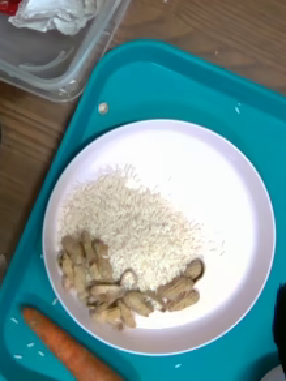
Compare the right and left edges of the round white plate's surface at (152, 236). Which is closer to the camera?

The left edge

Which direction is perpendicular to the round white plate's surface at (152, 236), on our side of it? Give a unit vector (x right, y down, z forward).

[0.23, 0.03, -0.97]

